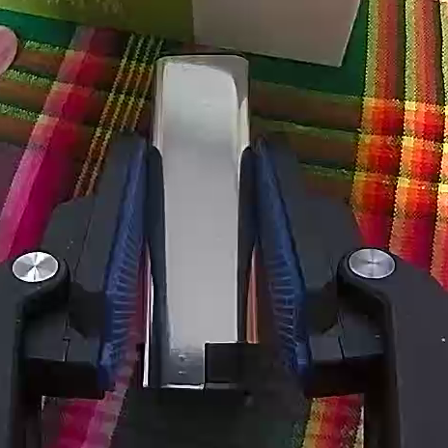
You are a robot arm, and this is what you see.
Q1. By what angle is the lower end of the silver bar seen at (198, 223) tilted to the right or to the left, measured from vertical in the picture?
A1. To the left by 3°

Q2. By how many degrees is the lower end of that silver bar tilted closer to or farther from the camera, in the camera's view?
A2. Closer to the camera by 21°

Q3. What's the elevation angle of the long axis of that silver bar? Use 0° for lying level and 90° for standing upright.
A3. 2°

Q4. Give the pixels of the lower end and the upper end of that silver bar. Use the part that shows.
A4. (190, 389) and (205, 55)

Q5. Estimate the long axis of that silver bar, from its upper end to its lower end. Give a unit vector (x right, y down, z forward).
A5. x=-0.02, y=0.94, z=-0.34

